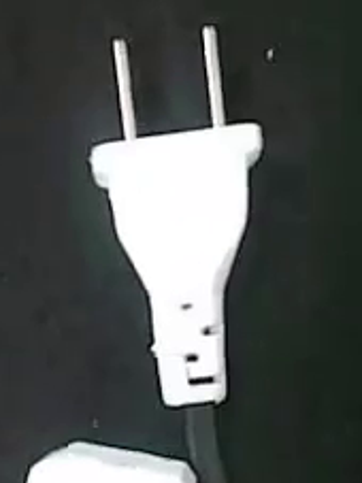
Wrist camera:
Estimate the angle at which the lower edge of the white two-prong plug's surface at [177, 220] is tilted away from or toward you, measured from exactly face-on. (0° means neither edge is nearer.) Toward by 6°
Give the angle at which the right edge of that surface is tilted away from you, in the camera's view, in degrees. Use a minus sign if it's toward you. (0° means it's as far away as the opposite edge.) 1
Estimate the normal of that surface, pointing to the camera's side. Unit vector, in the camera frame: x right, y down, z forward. x=0.02, y=-0.08, z=-1.00
